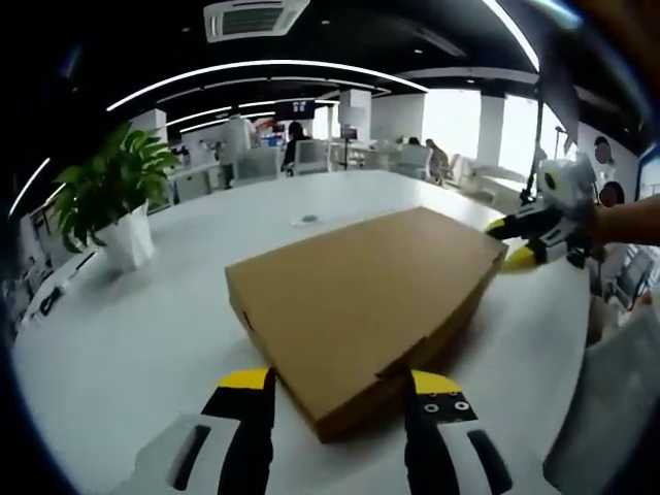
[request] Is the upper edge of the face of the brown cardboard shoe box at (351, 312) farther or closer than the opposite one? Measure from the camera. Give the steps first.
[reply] Normal (right, down, forward): (0.00, -0.84, -0.54)
Result: Farther.
